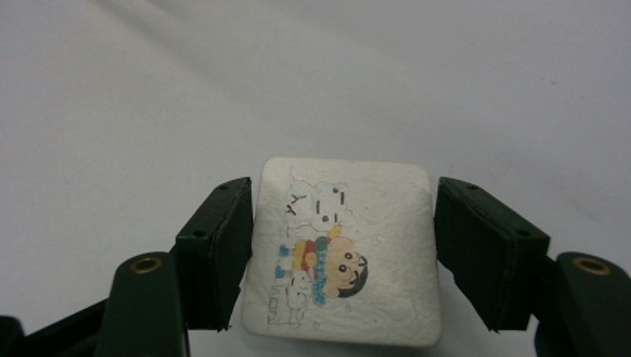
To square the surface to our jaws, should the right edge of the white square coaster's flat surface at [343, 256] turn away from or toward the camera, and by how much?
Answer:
Turn it 2° away from the camera
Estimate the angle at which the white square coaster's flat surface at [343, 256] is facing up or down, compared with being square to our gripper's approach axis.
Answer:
43° up
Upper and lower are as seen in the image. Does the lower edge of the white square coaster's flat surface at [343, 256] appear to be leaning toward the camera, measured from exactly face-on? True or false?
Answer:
True
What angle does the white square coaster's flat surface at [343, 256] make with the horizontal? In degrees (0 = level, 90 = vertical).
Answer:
5°
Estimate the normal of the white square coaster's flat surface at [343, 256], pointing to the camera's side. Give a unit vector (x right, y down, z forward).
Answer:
[-0.02, -0.44, -0.90]
